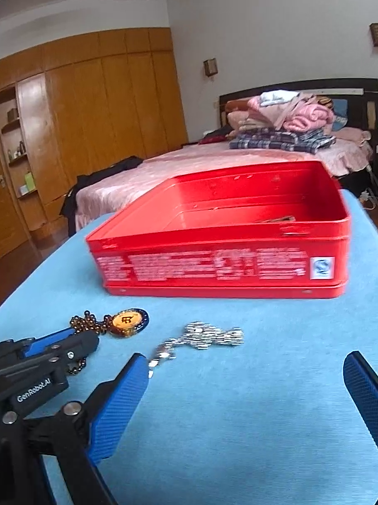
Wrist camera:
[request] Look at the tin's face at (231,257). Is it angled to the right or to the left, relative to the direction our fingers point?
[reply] Left.
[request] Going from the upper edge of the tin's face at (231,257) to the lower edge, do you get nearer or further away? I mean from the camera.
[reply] Further away.
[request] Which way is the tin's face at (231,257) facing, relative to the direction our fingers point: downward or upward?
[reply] Down.
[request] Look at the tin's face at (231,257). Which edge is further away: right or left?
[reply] Left.
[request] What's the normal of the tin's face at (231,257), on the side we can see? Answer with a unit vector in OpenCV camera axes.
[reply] [-0.35, 0.51, -0.79]
